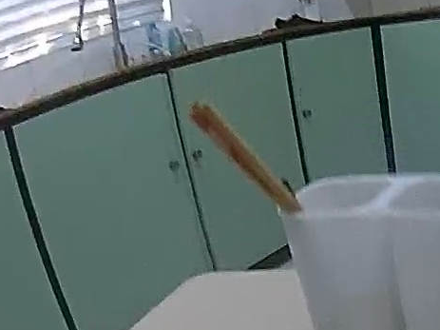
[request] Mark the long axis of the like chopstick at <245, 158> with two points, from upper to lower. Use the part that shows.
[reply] <193, 104> and <297, 212>
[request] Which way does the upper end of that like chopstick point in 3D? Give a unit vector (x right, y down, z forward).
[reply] x=-0.68, y=-0.67, z=-0.29
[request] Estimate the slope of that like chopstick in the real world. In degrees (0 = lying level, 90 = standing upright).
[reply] 59 degrees
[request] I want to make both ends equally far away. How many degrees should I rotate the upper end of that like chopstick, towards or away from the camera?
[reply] Turn it 18 degrees away from the camera
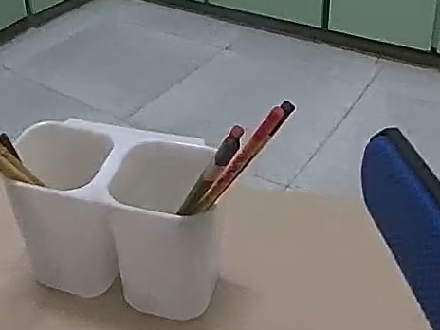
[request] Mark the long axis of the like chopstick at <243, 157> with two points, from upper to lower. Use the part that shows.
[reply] <289, 101> and <196, 212>
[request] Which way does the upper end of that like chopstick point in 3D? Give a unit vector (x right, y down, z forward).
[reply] x=0.41, y=-0.52, z=-0.75
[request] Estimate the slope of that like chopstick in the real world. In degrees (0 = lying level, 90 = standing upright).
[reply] 61 degrees
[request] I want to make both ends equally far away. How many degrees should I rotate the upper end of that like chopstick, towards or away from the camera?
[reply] Turn it 47 degrees away from the camera
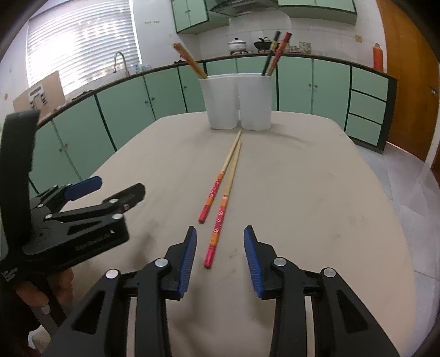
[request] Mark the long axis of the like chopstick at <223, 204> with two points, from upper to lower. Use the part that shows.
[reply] <240, 140> and <206, 268>
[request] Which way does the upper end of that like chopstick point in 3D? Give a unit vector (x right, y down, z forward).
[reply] x=0.21, y=-0.61, z=0.77
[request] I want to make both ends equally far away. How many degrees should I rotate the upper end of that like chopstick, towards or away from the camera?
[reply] Turn it 50 degrees towards the camera
